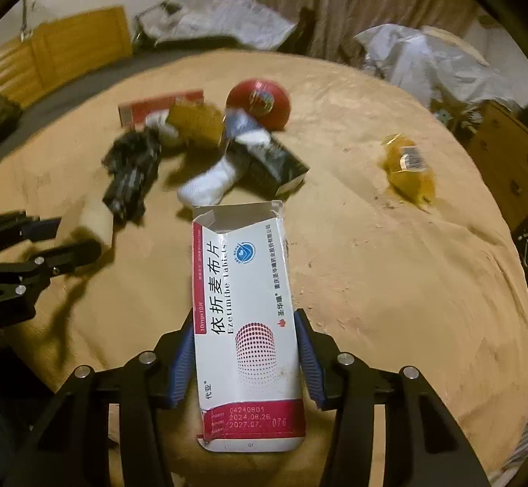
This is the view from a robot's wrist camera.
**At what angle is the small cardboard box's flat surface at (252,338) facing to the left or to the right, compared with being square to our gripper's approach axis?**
0°

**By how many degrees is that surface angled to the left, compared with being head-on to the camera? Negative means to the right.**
-1

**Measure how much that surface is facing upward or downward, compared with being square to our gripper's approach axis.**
41° up

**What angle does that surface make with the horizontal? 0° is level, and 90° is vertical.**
8°

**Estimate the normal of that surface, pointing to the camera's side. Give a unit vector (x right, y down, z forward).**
(0.06, -0.48, -0.88)

